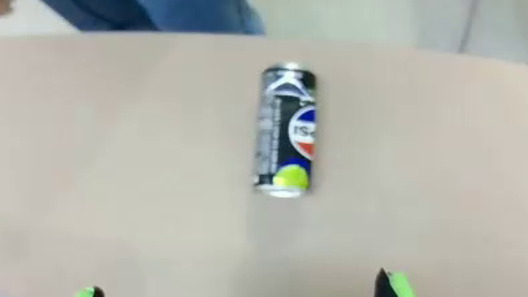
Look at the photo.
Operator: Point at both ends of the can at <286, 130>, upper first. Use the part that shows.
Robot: <291, 63> and <281, 197>
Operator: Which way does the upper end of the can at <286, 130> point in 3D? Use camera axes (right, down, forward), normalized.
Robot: [0.08, -0.97, 0.21]
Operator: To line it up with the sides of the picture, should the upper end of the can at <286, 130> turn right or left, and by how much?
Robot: turn it left by 4°
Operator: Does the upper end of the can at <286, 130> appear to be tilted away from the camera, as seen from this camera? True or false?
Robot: true
